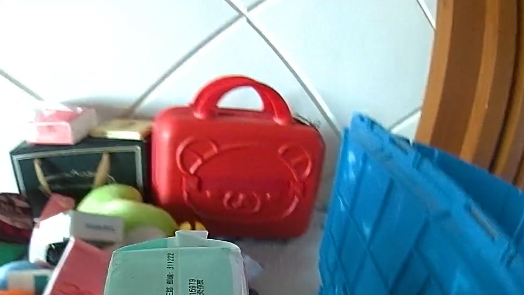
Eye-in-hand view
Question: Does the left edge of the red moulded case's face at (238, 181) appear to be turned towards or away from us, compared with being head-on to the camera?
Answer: Towards.

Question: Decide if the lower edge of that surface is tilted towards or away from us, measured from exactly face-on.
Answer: Away.

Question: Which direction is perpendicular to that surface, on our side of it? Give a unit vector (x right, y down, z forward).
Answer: (0.24, 0.27, -0.93)

